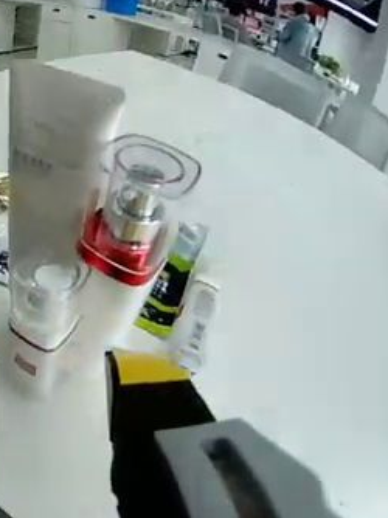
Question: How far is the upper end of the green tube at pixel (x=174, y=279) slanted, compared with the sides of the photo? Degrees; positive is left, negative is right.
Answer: -23

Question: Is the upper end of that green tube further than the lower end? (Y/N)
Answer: Y

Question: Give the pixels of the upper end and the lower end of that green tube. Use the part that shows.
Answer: (x=195, y=224) and (x=149, y=333)

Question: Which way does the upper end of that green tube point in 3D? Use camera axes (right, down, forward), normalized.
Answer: (0.22, -0.62, 0.75)

